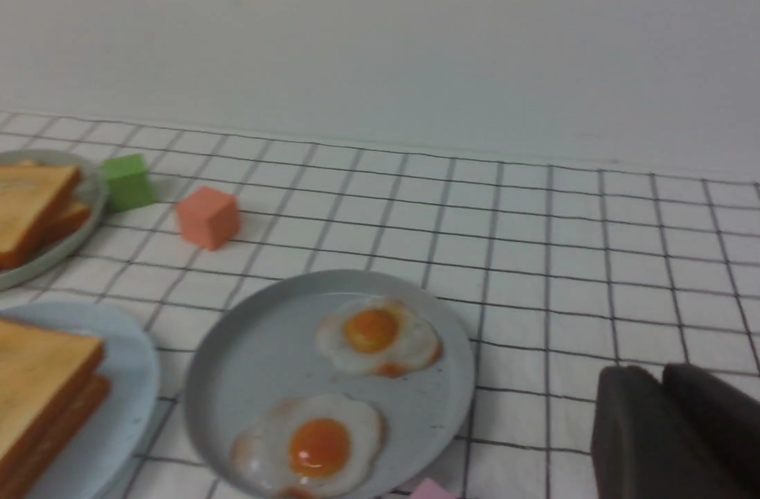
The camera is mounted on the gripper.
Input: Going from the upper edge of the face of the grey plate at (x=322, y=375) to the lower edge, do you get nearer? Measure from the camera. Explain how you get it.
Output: Normal (right, down, forward): [-0.04, -0.75, -0.66]
Result: Yep
